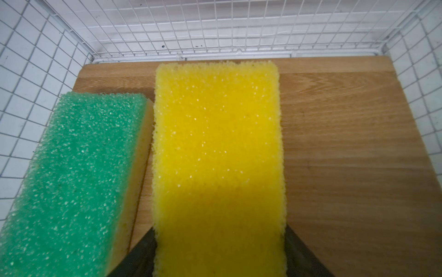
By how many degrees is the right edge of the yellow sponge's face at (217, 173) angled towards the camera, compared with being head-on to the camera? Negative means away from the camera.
2
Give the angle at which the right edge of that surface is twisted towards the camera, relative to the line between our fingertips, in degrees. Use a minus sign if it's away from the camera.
1
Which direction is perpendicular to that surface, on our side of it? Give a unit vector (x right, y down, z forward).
[0.00, -0.06, -1.00]
